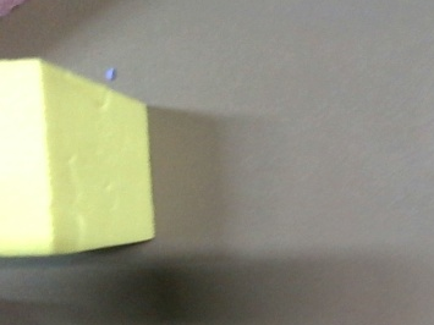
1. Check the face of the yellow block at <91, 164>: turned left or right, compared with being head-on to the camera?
Right
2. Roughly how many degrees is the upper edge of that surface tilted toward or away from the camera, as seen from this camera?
7 degrees away from the camera
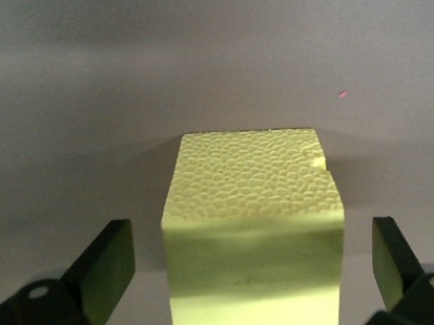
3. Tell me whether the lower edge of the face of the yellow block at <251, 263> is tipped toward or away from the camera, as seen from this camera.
Away from the camera
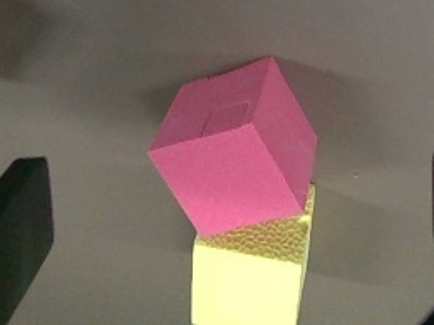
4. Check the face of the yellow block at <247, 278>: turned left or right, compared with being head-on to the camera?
Left
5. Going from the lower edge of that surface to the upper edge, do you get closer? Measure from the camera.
Yes
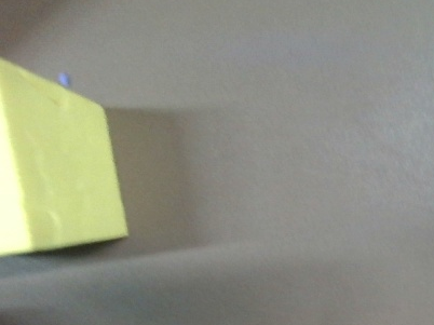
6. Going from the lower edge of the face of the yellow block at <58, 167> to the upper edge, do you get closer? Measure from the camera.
No
